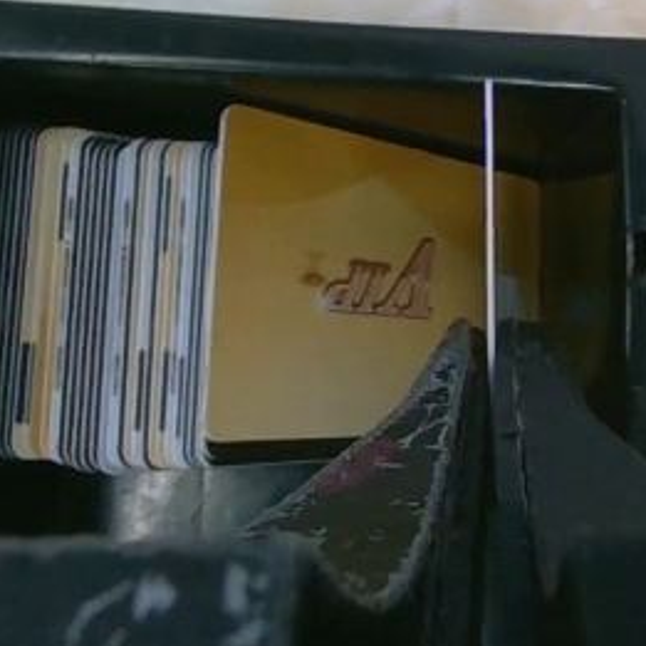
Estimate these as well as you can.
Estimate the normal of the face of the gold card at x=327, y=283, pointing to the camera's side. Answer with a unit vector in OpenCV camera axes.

x=0.49, y=-0.01, z=-0.87

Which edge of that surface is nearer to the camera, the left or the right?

The left edge

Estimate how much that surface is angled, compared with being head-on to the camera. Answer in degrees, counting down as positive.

-2

